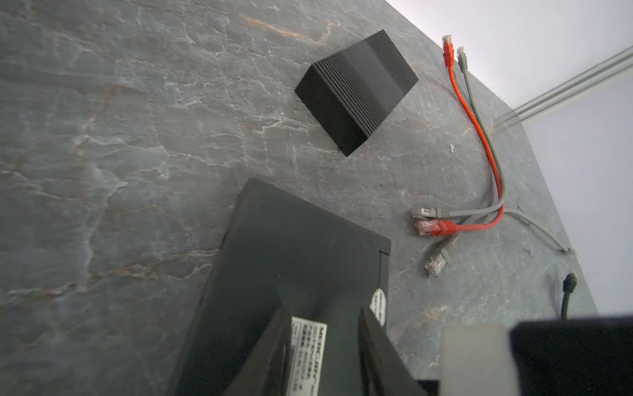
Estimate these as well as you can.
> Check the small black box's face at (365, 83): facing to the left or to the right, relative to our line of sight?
Right.
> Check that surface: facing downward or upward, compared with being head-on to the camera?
Up.
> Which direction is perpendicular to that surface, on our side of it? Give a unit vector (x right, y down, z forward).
[0.51, -0.32, -0.80]
